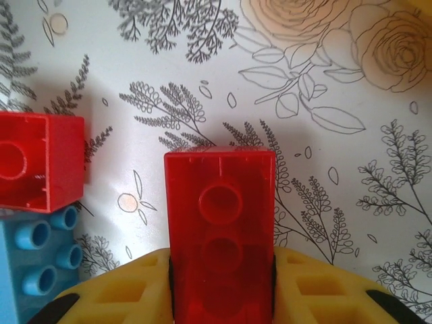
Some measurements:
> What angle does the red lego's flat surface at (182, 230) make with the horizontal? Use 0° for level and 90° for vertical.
3 degrees
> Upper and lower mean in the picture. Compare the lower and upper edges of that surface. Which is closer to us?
the upper edge
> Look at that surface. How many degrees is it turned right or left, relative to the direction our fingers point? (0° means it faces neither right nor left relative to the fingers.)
1 degree left
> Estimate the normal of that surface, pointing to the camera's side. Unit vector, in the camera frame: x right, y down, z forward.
[-0.03, 0.15, -0.99]
